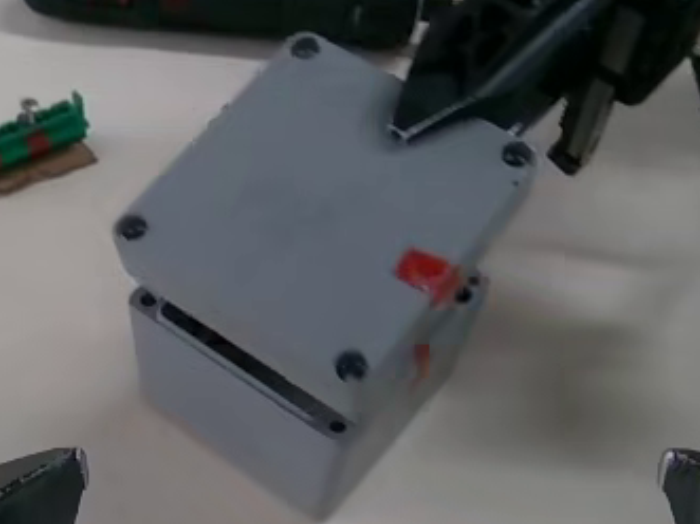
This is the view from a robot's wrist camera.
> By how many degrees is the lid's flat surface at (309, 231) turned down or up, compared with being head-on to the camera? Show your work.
Normal (right, down, forward): (0.10, -0.63, -0.77)
Result: up by 42 deg
